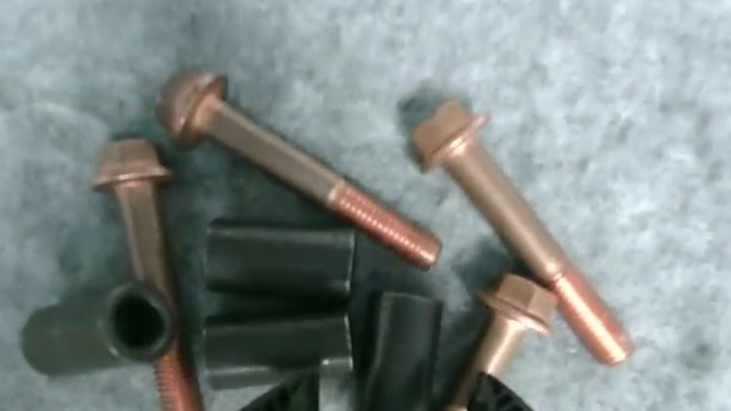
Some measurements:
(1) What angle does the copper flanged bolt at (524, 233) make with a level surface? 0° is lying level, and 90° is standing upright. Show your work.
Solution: Ends: lower (624, 359); upper (430, 115)
Axis, upper to lower (right, down, forward): (0.64, 0.77, -0.04)
Up: (0.00, -0.15, -0.99)
Result: 5°
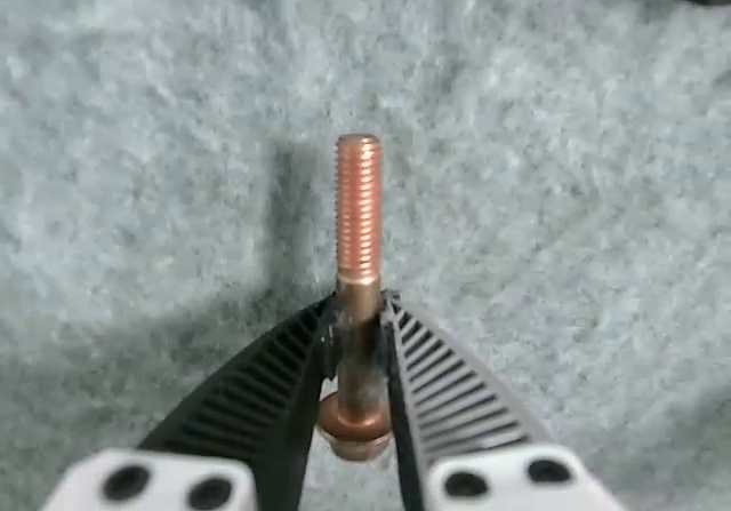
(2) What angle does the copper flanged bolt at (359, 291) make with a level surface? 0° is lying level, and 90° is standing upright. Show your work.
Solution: Ends: upper (358, 134); lower (359, 460)
Axis, lower to upper (right, down, forward): (0.00, -0.93, -0.37)
Up: (0.16, 0.47, -0.87)
Result: 6°
